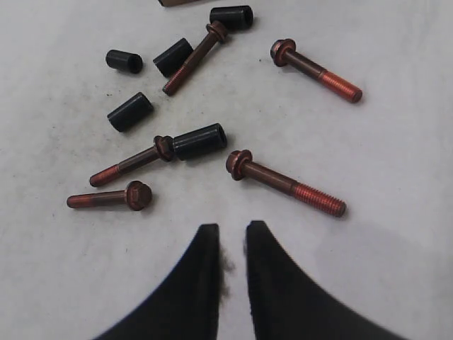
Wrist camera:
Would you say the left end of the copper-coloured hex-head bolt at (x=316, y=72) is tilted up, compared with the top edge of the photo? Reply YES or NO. YES
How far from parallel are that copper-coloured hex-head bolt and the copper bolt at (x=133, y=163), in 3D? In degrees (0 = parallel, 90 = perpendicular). 64°.
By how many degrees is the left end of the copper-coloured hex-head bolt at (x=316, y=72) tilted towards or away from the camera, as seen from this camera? 32° away.
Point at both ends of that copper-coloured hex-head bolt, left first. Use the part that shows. (x=273, y=44) and (x=359, y=99)
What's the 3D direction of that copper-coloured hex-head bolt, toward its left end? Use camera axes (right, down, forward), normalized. [-0.58, -0.62, 0.53]
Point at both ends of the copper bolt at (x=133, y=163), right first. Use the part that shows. (x=174, y=143) and (x=90, y=184)
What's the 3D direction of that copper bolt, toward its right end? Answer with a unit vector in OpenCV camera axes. [0.86, -0.38, -0.33]
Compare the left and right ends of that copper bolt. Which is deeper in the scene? Left.
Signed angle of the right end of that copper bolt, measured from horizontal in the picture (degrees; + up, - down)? 26
